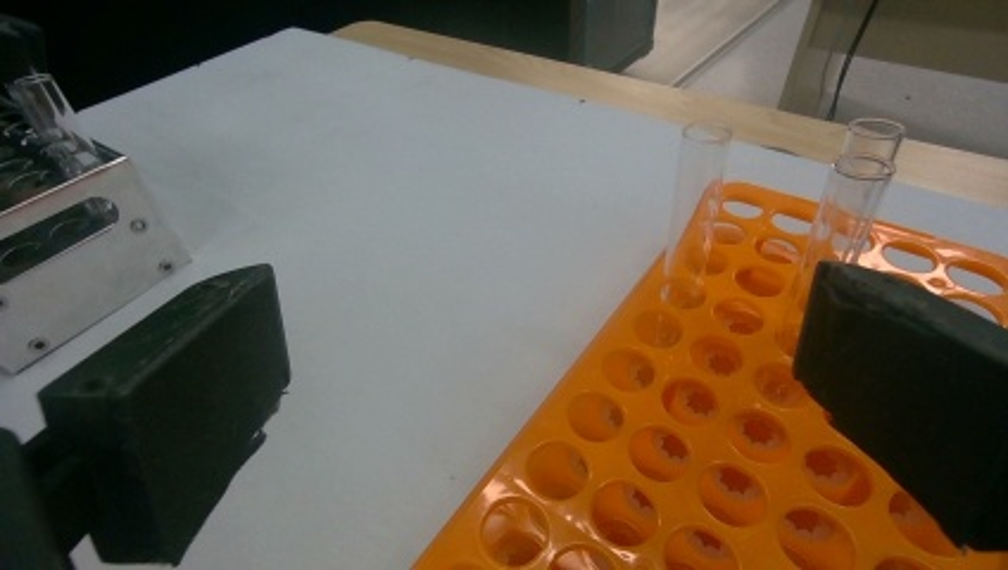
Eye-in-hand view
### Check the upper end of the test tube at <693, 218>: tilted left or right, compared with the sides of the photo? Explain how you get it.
Ends: upper <709, 123>; lower <678, 307>
Result: right

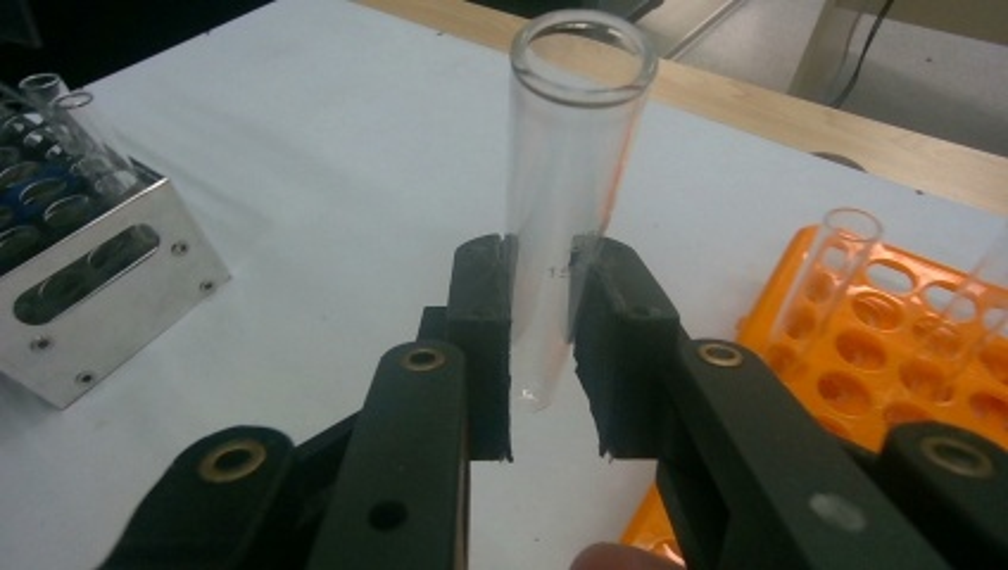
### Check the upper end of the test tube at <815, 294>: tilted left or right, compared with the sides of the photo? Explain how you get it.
Ends: upper <860, 211>; lower <774, 372>
Result: right

